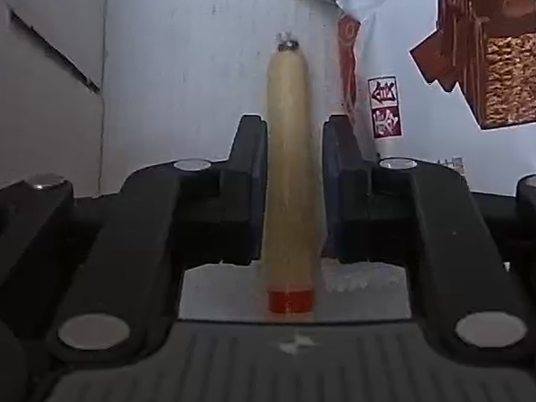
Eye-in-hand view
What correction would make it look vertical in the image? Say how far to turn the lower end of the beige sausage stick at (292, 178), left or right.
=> turn it 1° left
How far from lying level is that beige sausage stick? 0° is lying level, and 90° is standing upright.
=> 8°
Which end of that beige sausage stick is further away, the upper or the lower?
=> the upper end
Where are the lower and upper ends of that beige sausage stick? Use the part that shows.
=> (296, 319) and (289, 36)
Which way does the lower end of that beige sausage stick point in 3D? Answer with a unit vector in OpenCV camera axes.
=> [0.01, 0.99, -0.16]
